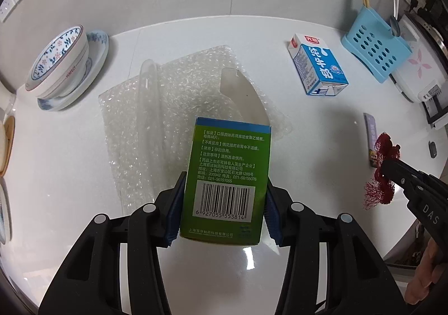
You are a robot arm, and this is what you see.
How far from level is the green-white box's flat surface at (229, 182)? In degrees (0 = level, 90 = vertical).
2 degrees

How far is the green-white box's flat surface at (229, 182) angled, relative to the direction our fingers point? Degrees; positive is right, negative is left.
2

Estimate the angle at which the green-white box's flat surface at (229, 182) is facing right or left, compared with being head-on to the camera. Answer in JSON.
{"direction": "right", "degrees": 5}

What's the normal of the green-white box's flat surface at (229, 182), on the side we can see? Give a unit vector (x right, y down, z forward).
x=0.06, y=-0.19, z=-0.98

